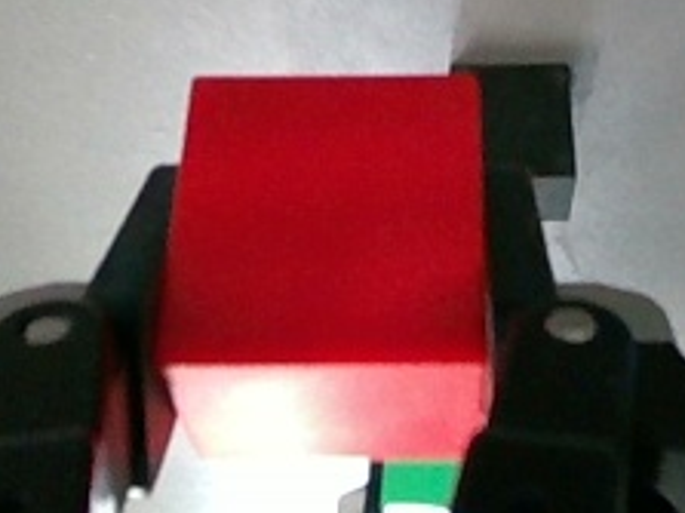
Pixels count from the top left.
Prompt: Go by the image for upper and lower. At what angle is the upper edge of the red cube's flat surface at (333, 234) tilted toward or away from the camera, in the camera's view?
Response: 25 degrees away.

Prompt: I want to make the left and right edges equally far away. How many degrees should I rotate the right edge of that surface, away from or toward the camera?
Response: Turn it 3 degrees away from the camera.

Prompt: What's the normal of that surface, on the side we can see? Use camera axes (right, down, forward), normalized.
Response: [-0.04, -0.41, -0.91]

